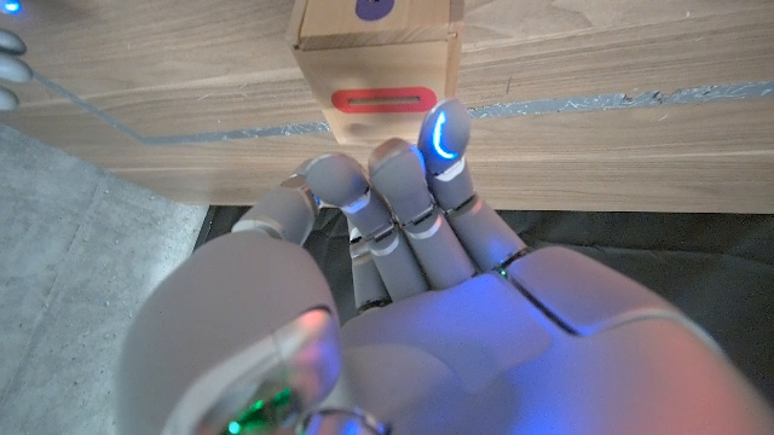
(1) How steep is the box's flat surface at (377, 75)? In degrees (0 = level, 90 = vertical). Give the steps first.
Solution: Normal (right, down, forward): x=-0.15, y=0.92, z=-0.35
Up: x=-0.09, y=0.94, z=-0.34
Result: 4°.
